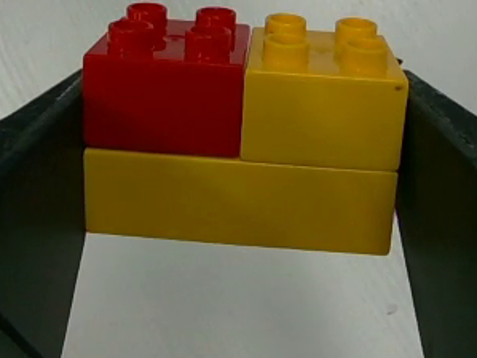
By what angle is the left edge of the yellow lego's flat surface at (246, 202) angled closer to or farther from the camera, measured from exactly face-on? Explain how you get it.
Normal (right, down, forward): (-0.06, 0.52, -0.85)
Result: 3 degrees farther.
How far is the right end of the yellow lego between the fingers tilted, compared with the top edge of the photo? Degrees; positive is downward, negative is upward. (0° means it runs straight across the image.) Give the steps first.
Ends: right (395, 220); left (79, 188)
Result: 6
